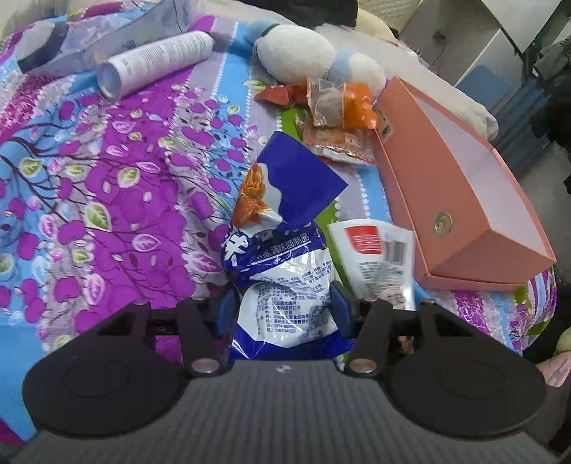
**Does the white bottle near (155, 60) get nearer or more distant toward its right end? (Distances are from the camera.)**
more distant

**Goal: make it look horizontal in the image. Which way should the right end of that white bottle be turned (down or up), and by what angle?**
turn it down by 22 deg

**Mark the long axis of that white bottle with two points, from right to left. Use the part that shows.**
(213, 40) and (99, 87)

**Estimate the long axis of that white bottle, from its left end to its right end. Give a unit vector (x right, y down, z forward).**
(0.36, -0.70, 0.62)

